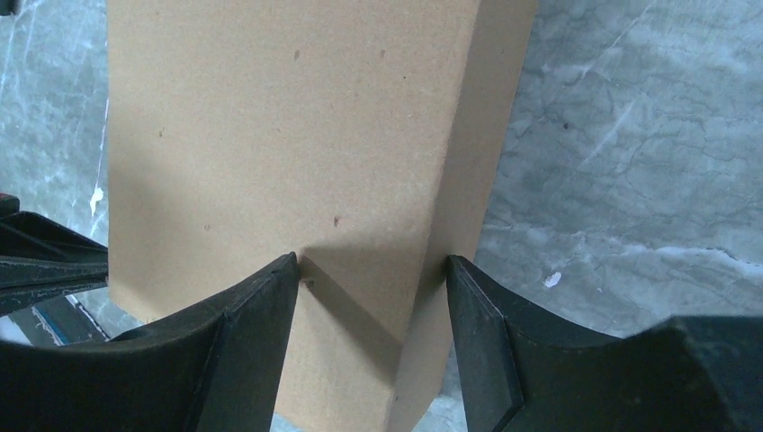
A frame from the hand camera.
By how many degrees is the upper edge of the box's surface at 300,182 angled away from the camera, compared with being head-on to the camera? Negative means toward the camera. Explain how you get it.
Normal (right, down, forward): (-0.50, 0.15, -0.85)
Result: -7
